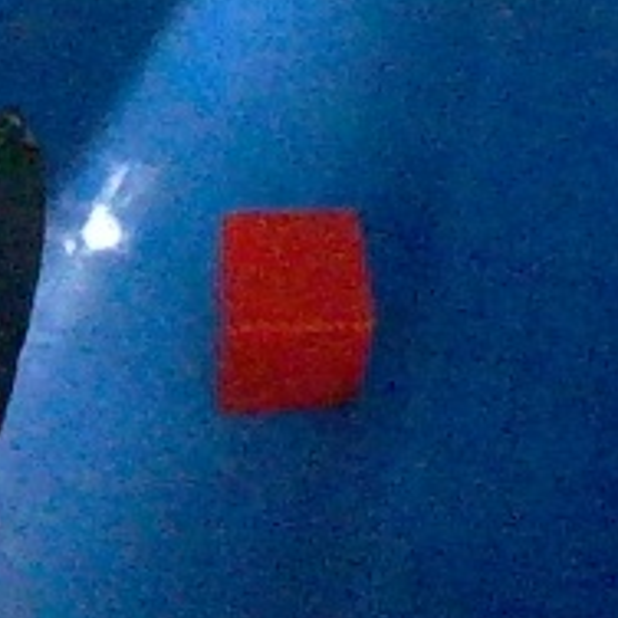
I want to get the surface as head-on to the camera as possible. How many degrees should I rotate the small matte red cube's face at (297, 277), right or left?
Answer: turn it left by 6°
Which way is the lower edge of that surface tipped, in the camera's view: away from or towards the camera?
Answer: towards
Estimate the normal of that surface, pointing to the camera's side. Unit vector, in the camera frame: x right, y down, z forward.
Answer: (0.08, -0.57, -0.81)
